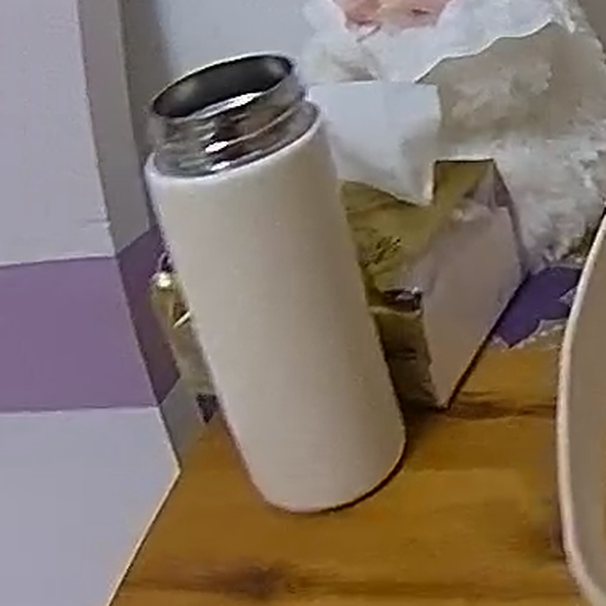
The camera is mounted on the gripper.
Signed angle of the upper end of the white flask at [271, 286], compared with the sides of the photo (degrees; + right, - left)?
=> -18
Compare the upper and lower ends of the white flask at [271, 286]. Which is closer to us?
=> Upper.
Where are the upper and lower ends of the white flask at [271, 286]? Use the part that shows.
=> [207, 67] and [350, 501]
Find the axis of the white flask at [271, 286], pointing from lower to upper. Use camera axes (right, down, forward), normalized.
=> x=-0.30, y=-0.83, z=-0.47
